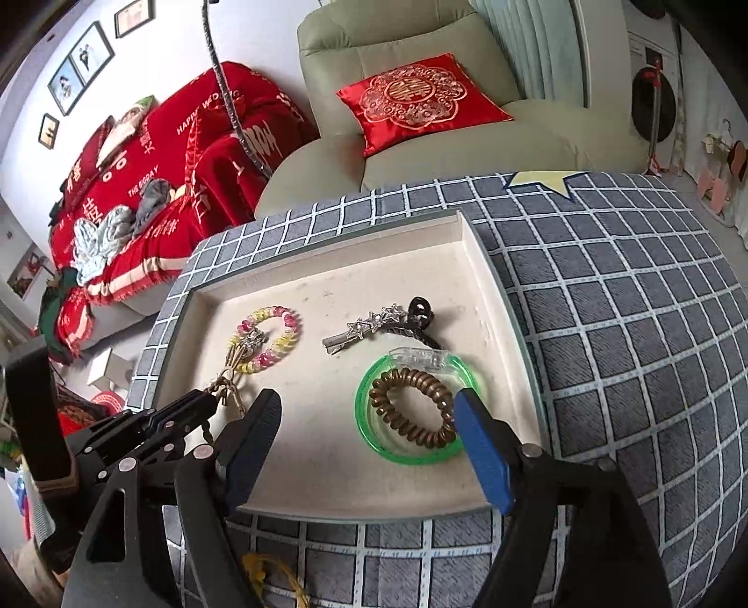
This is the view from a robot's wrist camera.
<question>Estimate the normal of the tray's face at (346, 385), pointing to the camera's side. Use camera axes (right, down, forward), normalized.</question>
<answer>[-0.27, -0.59, -0.76]</answer>
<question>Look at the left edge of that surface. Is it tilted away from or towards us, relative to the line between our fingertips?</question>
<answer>away from us</answer>
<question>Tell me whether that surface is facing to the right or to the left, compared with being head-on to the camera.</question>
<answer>to the left</answer>
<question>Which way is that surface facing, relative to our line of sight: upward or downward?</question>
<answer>upward</answer>
